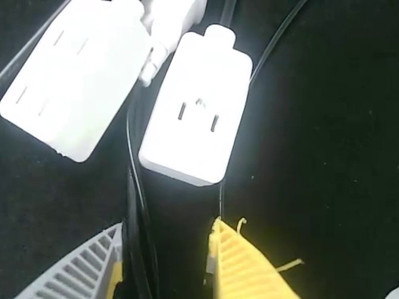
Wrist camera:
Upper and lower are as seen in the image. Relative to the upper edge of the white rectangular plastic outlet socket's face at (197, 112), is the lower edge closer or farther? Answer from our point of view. Closer
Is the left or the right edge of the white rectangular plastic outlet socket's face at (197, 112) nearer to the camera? The left edge
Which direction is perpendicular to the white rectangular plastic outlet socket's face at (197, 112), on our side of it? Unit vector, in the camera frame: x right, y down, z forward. x=0.25, y=-0.19, z=-0.95
